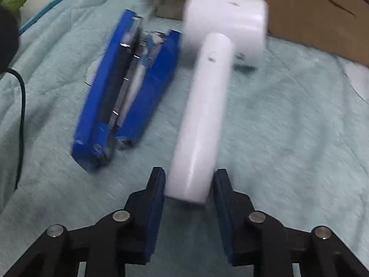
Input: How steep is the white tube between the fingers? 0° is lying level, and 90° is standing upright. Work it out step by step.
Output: Ends: upper 218,33; lower 185,201
Axis, lower to upper (right, down, forward): (0.21, -0.94, 0.27)
Up: (-0.22, -0.46, -0.86)
Result: 9°
